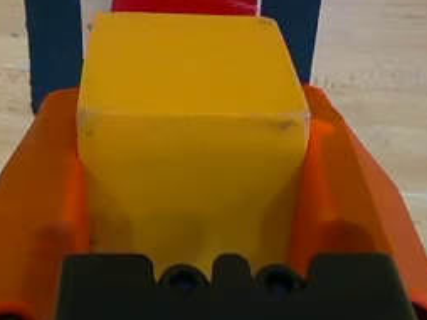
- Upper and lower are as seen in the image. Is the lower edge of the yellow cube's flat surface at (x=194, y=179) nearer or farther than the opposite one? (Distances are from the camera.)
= farther
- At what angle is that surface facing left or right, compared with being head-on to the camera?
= right by 3°
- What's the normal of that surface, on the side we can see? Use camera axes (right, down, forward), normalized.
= (0.06, 0.55, -0.83)
